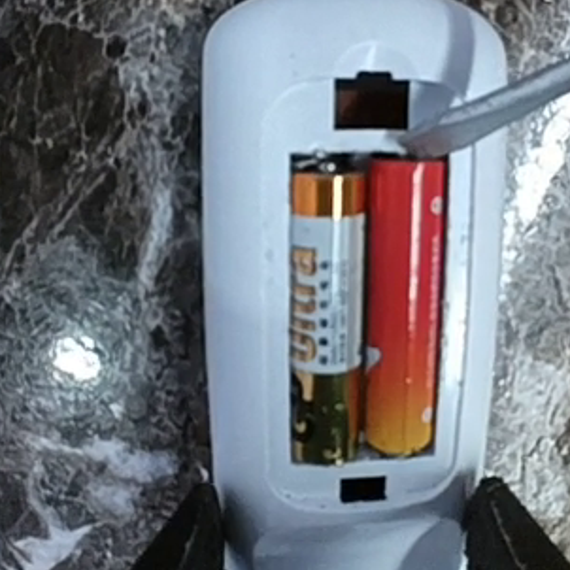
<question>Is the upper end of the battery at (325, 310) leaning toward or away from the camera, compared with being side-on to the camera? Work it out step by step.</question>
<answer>Ends: upper (327, 157); lower (324, 463)
Axis, lower to upper (right, down, forward): x=0.00, y=-0.97, z=-0.26
Result: toward the camera</answer>
